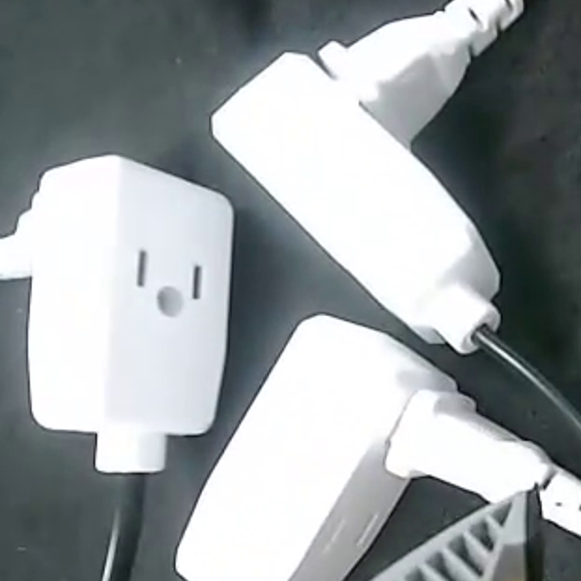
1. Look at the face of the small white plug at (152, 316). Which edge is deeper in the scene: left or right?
The right edge.
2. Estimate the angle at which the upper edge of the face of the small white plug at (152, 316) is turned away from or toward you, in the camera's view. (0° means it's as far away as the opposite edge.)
Away from me by 4°.
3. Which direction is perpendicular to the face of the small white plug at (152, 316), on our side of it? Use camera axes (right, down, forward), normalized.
x=0.61, y=-0.08, z=-0.79
